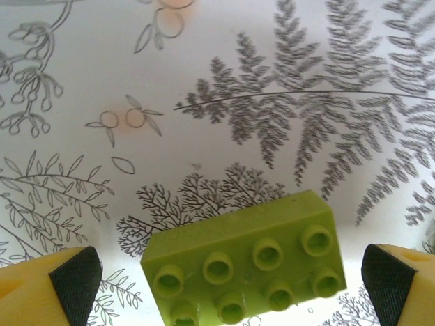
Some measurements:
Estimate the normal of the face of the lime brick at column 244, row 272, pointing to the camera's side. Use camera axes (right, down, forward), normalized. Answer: x=0.00, y=0.21, z=-0.98
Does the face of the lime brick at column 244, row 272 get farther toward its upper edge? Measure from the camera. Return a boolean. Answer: False
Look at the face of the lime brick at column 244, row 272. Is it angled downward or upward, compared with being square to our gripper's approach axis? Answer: Up.
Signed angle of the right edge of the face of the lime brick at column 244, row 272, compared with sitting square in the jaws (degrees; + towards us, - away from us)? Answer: -2
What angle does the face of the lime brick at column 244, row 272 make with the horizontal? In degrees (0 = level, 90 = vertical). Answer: 2°.
